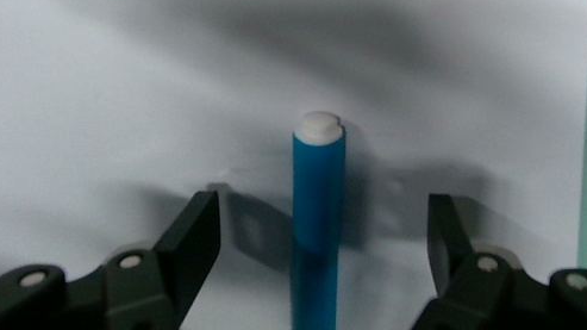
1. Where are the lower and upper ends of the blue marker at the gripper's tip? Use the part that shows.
(313, 329) and (320, 113)
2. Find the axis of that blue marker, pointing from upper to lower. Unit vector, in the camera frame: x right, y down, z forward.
x=-0.01, y=0.88, z=0.47
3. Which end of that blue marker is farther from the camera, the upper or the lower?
the lower end
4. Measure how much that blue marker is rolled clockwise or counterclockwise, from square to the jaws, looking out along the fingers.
4° clockwise
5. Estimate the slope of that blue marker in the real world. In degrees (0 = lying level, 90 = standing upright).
1°
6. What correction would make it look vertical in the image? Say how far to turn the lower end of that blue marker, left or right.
turn it 2° right
